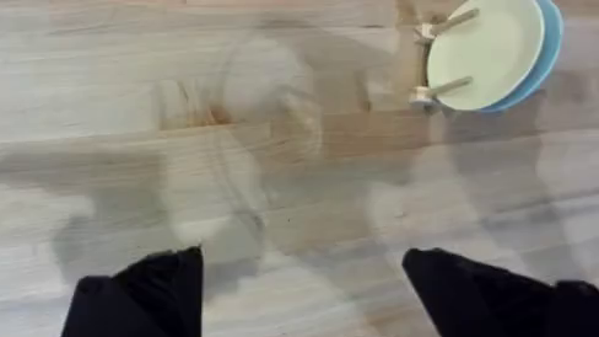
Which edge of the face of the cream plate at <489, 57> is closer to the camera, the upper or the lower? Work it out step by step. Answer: Normal (right, down, forward): (-0.77, -0.12, -0.62)
Result: lower
